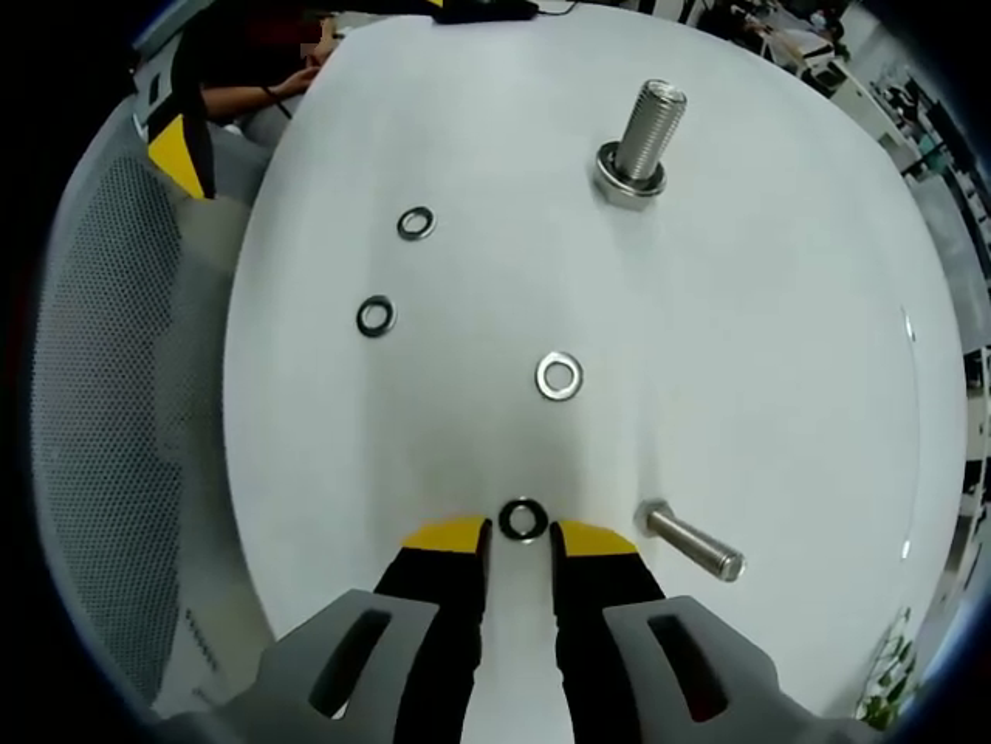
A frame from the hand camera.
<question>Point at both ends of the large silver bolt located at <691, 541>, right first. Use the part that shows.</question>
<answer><742, 572> and <638, 508></answer>
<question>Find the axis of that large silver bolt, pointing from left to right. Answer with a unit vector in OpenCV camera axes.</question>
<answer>[-0.07, -0.17, -0.98]</answer>
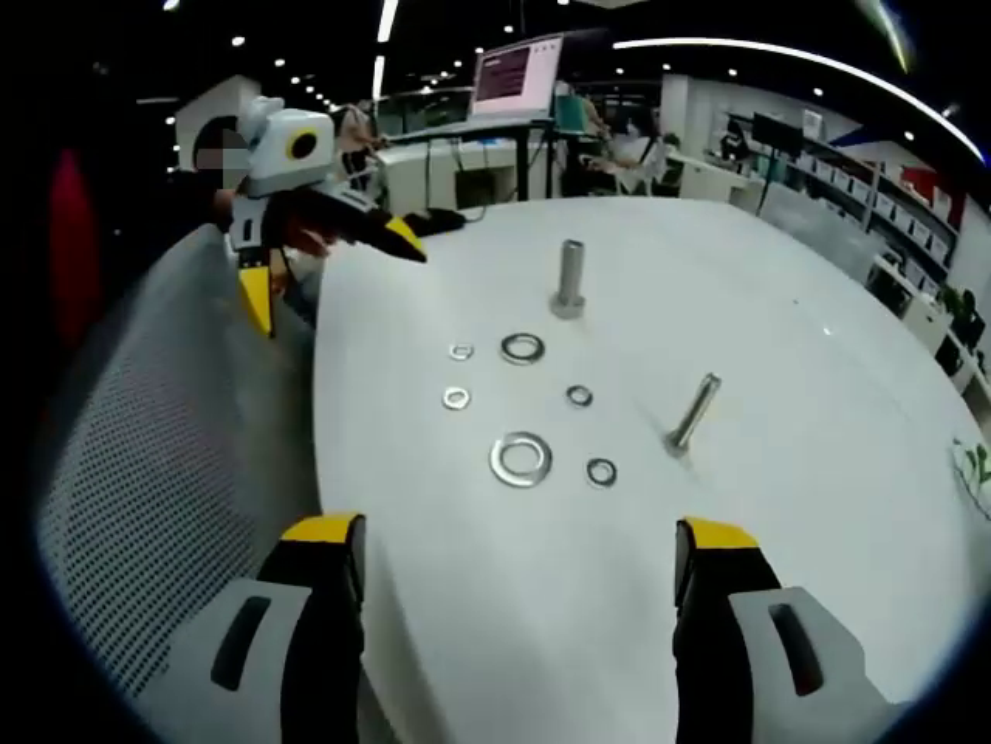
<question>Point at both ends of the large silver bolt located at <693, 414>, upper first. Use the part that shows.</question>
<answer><715, 375> and <670, 453></answer>
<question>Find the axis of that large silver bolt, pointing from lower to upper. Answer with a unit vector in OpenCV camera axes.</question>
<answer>[-0.05, -0.72, -0.69]</answer>
